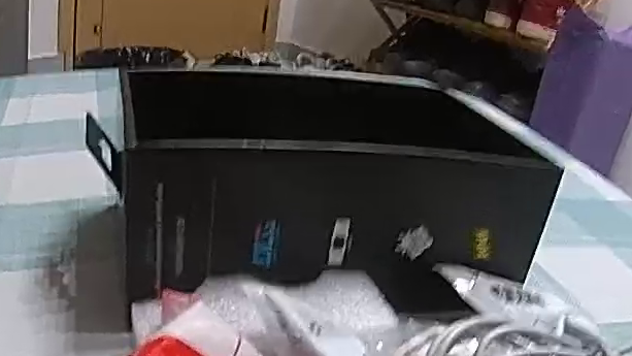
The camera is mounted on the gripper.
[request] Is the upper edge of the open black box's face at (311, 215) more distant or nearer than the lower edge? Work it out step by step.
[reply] Normal (right, down, forward): [0.30, 0.38, -0.88]
Result: Nearer
